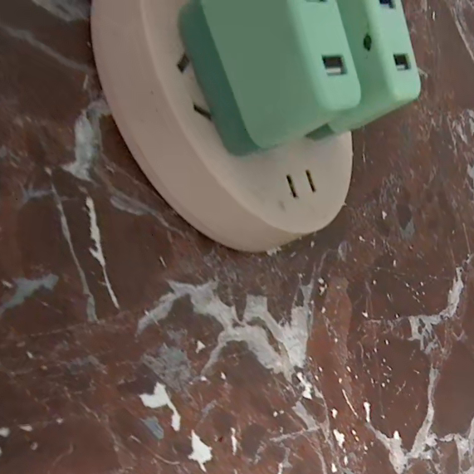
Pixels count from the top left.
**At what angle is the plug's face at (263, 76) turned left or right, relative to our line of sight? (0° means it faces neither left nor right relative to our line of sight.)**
38 deg left

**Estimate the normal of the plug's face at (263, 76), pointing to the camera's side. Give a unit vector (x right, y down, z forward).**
(-0.64, 0.27, -0.71)

